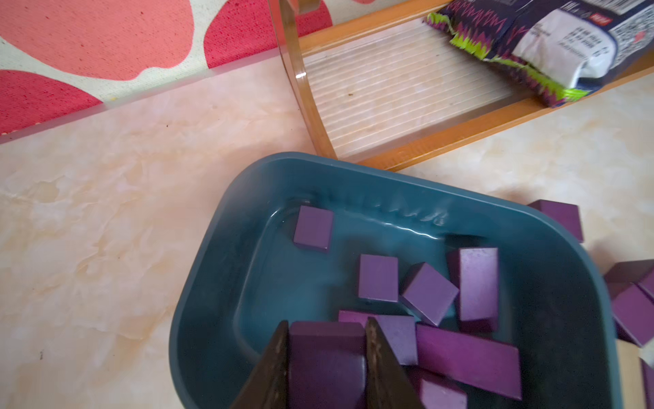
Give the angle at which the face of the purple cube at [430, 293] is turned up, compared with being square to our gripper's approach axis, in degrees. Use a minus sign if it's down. 45
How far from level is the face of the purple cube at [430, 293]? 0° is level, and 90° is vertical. 2 degrees
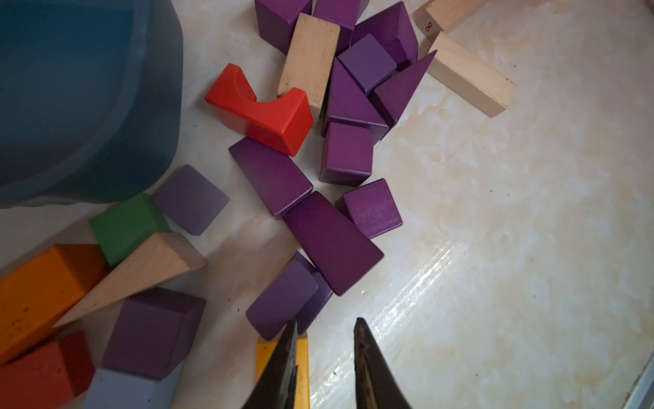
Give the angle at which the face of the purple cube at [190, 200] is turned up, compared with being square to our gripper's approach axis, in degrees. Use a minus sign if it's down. 35
